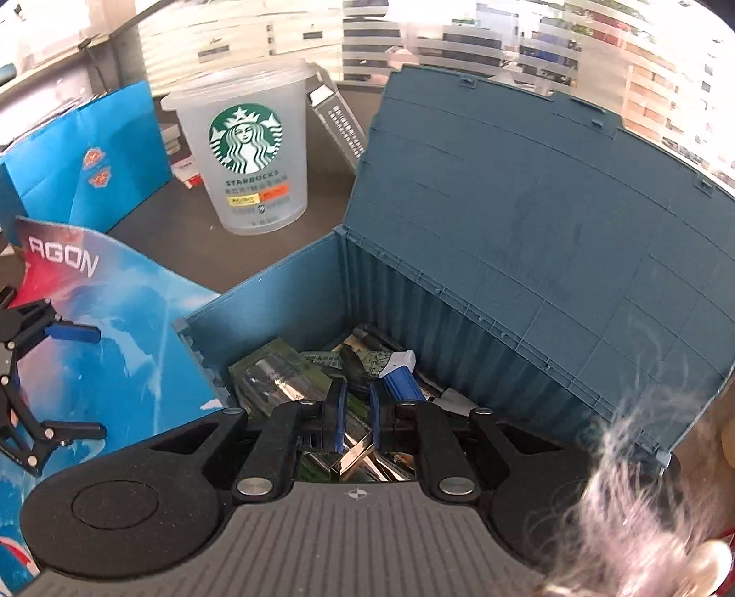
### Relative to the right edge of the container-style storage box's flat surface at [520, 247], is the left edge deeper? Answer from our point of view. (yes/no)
yes

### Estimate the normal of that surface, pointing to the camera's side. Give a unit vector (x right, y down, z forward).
[-0.66, 0.12, -0.74]

